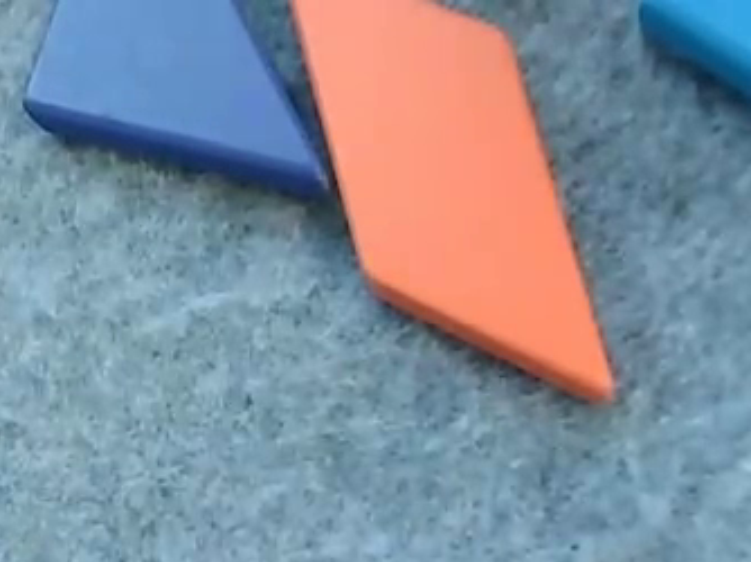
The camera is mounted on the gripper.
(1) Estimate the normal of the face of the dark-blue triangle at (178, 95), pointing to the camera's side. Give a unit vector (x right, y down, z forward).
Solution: x=-0.14, y=-0.28, z=-0.95
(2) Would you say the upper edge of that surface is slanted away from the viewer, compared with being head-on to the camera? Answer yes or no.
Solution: yes
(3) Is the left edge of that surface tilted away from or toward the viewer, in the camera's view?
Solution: away
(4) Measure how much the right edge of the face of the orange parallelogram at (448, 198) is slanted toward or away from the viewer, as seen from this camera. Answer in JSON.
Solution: {"direction": "toward", "degrees": 3}
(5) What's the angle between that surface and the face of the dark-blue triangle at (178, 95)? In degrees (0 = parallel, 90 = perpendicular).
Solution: 2 deg
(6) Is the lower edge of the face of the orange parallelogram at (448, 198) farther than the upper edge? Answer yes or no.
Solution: no
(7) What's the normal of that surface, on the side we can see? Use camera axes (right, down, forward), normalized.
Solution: x=-0.11, y=-0.31, z=-0.94
